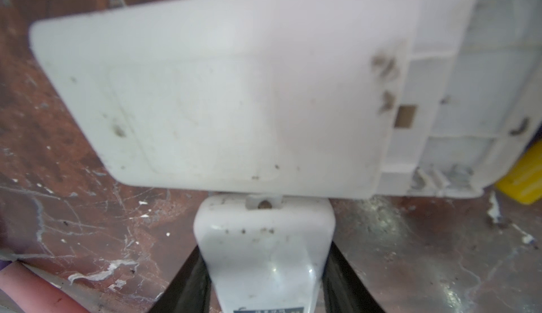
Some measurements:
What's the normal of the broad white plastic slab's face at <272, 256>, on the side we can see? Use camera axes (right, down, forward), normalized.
[-0.01, 0.55, -0.84]
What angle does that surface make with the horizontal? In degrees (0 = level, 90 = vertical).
9°.
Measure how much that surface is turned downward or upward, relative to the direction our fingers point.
3° downward.
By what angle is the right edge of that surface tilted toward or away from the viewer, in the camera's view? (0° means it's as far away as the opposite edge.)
0°.
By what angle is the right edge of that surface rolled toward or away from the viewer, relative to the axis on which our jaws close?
1° toward the viewer.
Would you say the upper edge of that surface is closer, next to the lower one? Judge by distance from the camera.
Yes.
